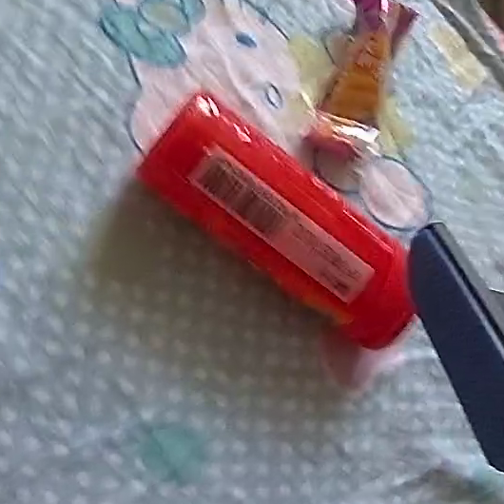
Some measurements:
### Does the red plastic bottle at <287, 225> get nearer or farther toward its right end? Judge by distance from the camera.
Farther.

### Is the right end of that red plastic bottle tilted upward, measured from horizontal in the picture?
No.

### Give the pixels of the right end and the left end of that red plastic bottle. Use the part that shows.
<411, 321> and <164, 127>

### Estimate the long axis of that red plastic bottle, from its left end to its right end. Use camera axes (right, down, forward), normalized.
(0.77, 0.60, 0.22)

